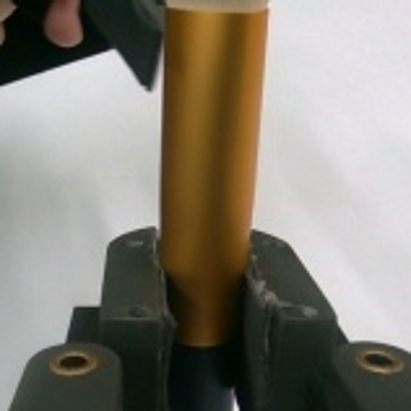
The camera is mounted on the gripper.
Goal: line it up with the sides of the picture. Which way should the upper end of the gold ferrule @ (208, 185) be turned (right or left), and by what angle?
Turn it 2 degrees left.
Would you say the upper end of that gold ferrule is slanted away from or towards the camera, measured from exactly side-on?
Towards.
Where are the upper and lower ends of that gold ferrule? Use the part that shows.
(213, 9) and (204, 345)
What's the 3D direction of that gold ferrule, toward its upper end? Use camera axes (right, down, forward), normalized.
(0.02, -0.96, -0.26)
